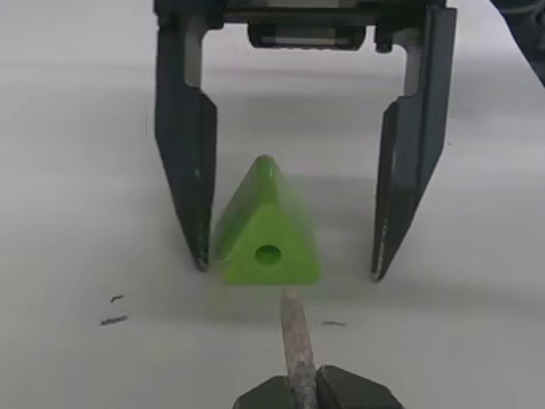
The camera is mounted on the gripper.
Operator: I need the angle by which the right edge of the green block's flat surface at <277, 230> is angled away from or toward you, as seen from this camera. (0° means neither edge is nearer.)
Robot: 2 degrees away from me
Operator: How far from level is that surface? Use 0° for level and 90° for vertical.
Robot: 85 degrees
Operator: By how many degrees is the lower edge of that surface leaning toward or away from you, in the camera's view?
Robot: 28 degrees away from me
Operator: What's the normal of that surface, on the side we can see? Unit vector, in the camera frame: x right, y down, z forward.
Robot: [0.03, 0.43, -0.90]
